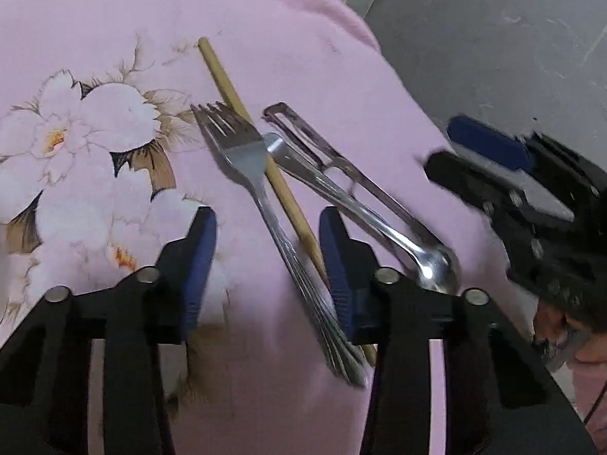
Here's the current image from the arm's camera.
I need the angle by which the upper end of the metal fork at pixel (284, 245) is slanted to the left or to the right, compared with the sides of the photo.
26° left
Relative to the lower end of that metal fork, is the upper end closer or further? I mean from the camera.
further
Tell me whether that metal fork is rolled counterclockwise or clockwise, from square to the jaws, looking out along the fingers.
CCW
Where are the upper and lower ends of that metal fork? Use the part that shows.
(215, 95) and (357, 389)
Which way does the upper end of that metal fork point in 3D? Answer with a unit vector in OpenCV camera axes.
[-0.44, -0.88, 0.16]
